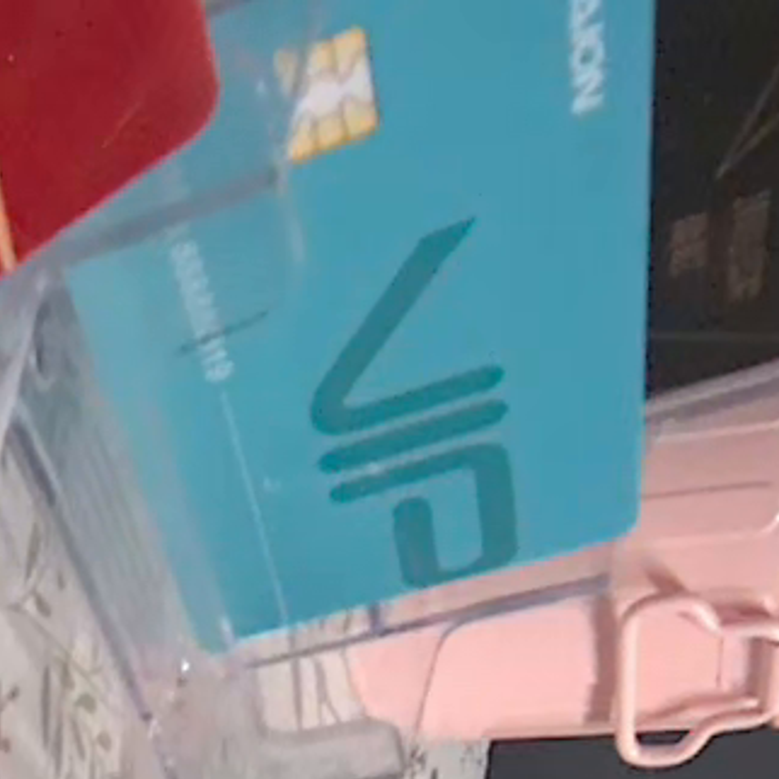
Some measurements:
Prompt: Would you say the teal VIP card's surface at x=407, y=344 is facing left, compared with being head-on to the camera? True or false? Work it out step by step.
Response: Normal (right, down, forward): [0.12, 0.77, -0.63]
Result: False

